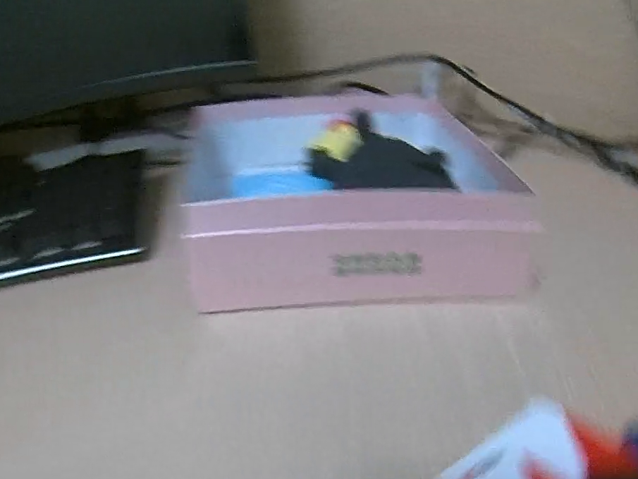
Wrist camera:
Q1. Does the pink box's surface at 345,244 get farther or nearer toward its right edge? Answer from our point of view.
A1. Farther.

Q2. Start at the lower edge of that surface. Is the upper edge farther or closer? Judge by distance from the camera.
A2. Closer.

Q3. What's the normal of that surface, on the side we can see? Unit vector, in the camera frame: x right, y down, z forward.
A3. (0.13, 0.47, -0.87)

